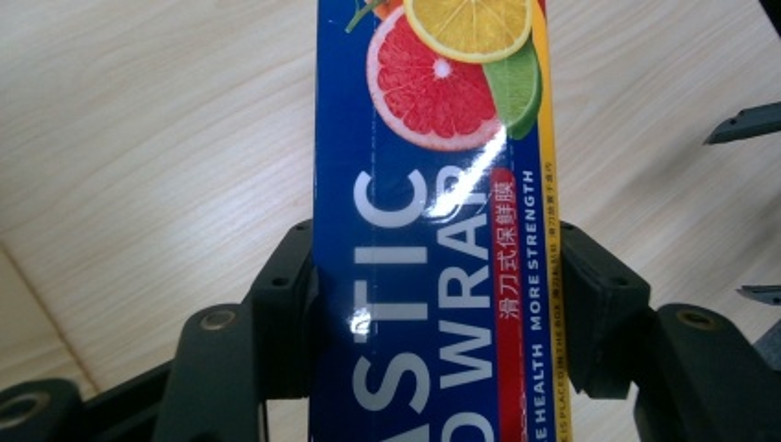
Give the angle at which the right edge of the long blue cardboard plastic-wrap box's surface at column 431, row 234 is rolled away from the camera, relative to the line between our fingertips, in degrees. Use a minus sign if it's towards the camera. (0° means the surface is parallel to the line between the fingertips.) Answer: 2
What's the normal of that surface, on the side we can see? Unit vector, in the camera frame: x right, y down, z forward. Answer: (0.04, -0.14, -0.99)
